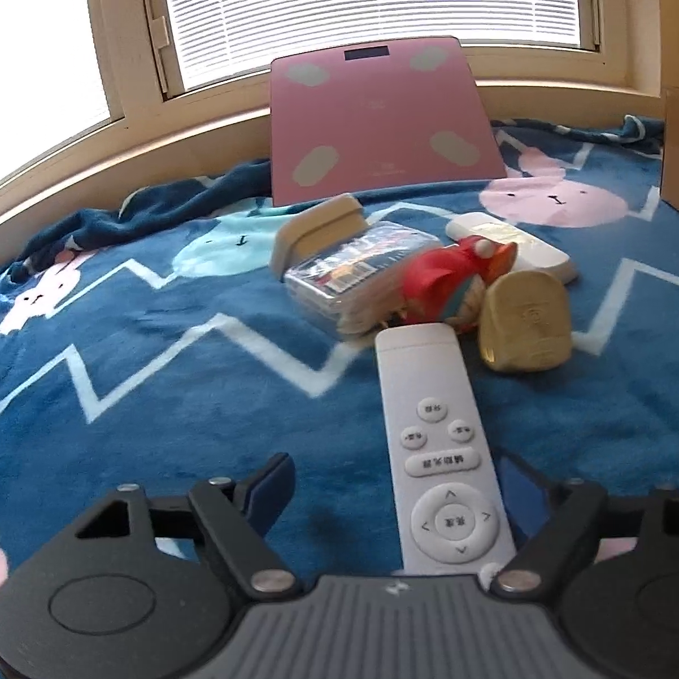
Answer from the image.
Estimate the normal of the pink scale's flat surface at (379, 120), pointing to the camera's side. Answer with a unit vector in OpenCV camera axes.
(-0.13, -0.17, -0.98)
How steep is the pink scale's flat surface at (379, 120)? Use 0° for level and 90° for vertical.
41 degrees
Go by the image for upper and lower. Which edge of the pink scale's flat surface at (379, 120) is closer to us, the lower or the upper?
the lower edge
